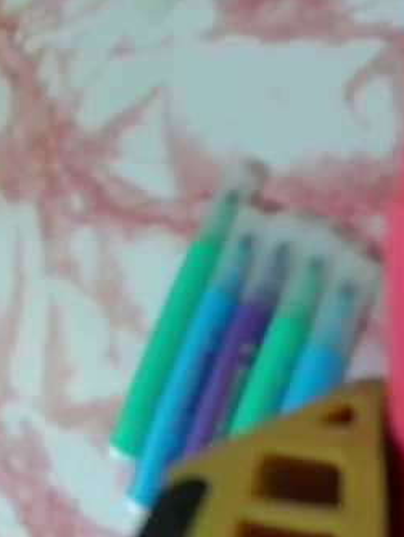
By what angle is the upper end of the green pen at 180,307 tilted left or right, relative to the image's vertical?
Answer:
23° right
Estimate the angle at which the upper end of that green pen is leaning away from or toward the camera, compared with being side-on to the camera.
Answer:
3° away from the camera
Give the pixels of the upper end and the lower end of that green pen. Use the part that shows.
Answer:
248,157 and 120,456
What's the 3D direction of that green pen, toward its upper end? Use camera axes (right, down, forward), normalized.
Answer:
[0.43, -0.90, 0.11]
